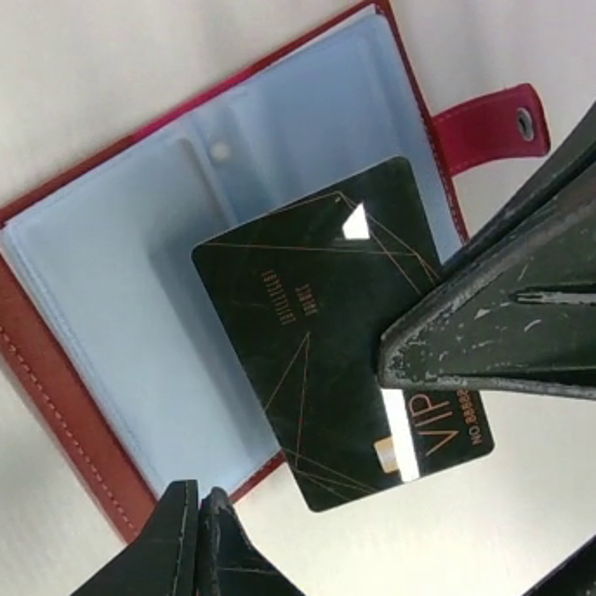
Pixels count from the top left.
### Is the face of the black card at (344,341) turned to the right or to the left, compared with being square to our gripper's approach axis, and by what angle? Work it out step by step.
Normal (right, down, forward): x=0.06, y=0.27, z=-0.96
Fingers: x=-0.10, y=-0.64, z=0.76
Result: left by 4 degrees

